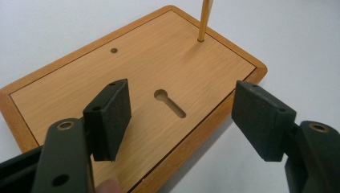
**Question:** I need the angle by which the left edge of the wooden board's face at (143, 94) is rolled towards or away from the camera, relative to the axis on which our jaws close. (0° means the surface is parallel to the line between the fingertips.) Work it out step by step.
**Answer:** Normal (right, down, forward): [0.07, -0.53, -0.84]
Line between the fingertips: [1.00, 0.00, 0.00]
Result: 4° towards the camera.

